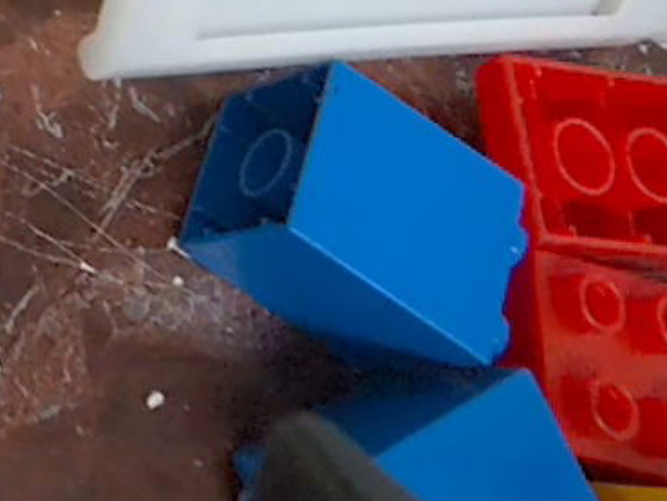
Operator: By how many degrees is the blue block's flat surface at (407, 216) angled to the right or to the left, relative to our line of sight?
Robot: Right by 42 degrees.
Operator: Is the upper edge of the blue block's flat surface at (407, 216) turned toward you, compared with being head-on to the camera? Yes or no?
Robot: No.
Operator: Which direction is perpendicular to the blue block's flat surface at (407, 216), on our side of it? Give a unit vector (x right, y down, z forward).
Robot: [0.63, -0.13, -0.77]
